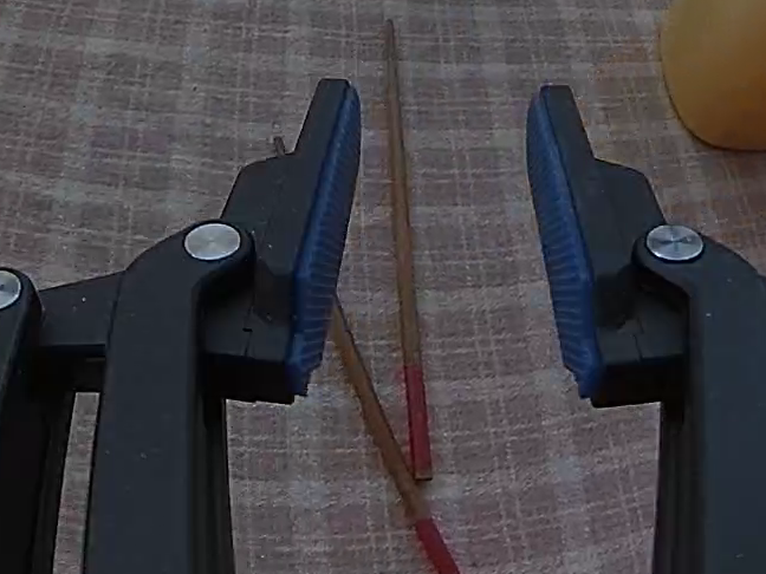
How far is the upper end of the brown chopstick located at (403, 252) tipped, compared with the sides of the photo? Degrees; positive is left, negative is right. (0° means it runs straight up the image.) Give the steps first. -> Ends: upper (388, 19); lower (422, 480)
Result: 4
